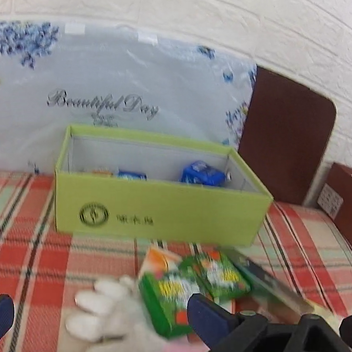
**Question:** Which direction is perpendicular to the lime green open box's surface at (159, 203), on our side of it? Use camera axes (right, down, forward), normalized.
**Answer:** x=0.20, y=0.51, z=-0.84

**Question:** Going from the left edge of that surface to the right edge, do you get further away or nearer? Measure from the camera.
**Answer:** Further away.

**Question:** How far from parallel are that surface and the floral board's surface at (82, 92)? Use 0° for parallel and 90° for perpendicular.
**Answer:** 3°.

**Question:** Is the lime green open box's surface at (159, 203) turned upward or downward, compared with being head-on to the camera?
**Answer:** Downward.

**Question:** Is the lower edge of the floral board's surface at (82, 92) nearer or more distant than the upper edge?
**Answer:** More distant.

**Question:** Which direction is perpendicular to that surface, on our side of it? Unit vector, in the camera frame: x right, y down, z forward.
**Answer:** x=0.21, y=0.46, z=-0.86

